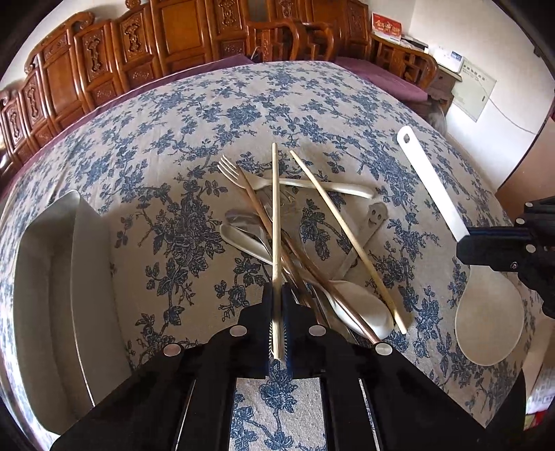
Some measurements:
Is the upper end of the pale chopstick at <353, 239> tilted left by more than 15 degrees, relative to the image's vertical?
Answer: yes
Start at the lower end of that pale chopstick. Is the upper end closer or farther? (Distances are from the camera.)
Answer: farther
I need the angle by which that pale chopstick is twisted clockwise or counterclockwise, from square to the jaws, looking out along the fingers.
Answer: 31 degrees counterclockwise
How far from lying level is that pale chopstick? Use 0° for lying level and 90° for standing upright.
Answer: 3 degrees
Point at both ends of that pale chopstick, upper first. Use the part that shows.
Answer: <290, 149> and <405, 334>
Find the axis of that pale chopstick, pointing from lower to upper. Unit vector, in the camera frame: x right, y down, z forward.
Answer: x=-0.42, y=-0.80, z=0.43
